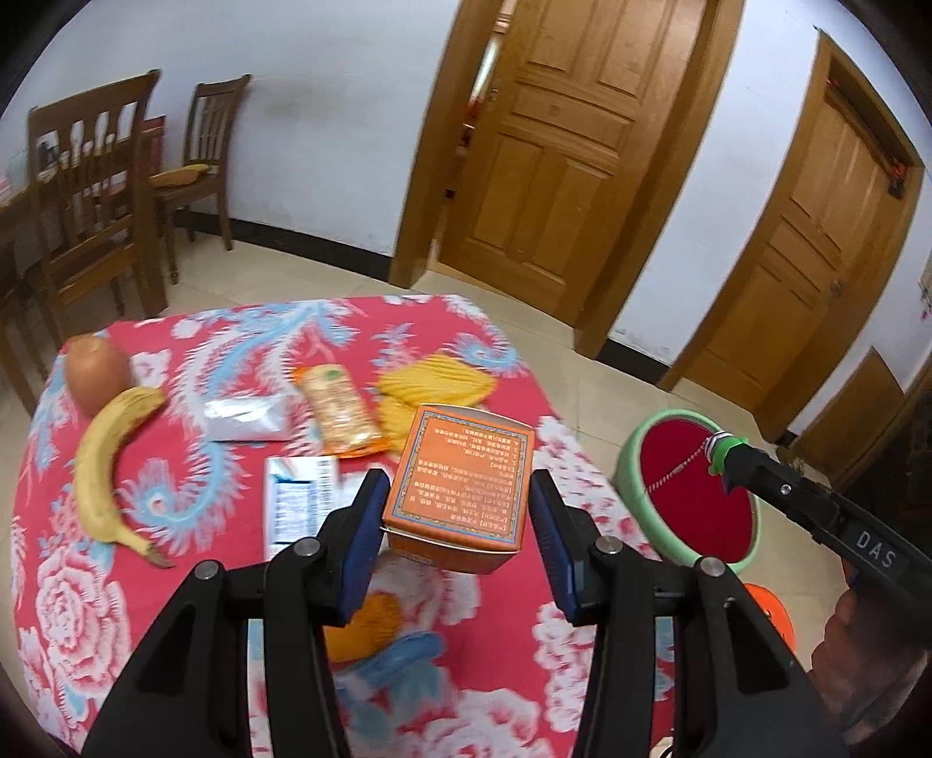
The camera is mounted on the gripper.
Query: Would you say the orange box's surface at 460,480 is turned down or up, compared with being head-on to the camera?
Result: up
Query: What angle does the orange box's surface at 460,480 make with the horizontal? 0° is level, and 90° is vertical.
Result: 13°
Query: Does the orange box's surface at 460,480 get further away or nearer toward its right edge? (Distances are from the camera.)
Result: further away
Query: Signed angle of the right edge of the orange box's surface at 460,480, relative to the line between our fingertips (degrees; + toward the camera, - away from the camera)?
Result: -8
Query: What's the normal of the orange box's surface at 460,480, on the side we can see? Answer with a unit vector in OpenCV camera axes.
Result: (0.16, -0.60, -0.79)
